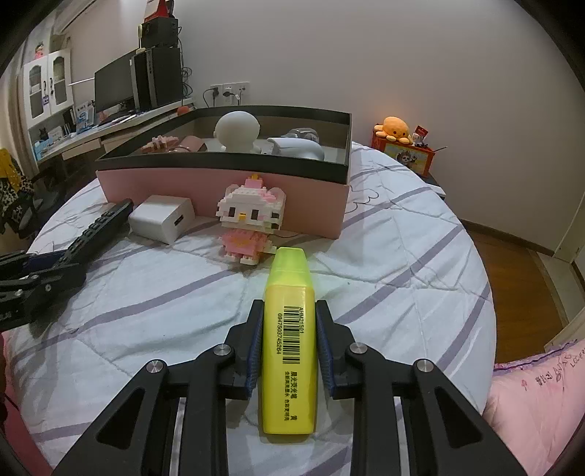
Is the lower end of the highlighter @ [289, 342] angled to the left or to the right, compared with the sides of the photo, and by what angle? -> 0°.
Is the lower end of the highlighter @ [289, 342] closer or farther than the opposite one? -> Closer.
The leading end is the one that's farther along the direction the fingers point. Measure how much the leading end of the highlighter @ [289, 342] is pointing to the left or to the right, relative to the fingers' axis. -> 0°.
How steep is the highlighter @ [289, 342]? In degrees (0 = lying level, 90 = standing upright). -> 8°.
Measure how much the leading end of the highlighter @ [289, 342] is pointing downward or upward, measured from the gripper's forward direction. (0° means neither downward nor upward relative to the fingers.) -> 37° upward.
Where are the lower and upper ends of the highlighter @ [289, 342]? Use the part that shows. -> [289, 436] and [289, 247]
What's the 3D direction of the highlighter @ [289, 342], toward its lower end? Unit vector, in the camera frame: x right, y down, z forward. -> [0.01, 0.74, -0.67]
